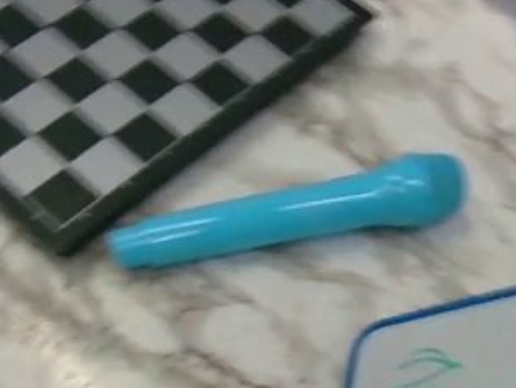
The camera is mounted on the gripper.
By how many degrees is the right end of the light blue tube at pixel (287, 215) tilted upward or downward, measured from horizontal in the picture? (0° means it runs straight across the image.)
11 deg upward.
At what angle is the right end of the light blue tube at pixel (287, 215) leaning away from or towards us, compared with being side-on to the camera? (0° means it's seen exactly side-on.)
7 deg away from us.
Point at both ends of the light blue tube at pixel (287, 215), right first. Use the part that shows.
(465, 181) and (109, 251)
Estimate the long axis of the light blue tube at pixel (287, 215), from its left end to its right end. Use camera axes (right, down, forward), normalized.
[0.98, -0.19, 0.09]
